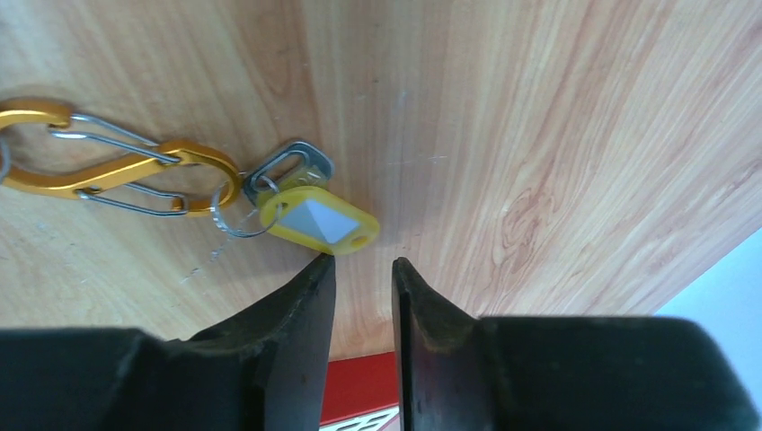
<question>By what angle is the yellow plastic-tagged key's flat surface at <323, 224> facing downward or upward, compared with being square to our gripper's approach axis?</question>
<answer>down by 1°</answer>
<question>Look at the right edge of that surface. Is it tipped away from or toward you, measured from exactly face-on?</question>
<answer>away</answer>
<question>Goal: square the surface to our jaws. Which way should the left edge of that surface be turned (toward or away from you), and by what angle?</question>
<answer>turn it away from me by 18°</answer>
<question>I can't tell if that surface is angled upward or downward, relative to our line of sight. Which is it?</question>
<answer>down</answer>
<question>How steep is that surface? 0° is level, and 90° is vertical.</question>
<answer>3°</answer>
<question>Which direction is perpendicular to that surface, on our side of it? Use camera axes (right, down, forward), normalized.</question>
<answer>x=0.31, y=0.75, z=-0.59</answer>
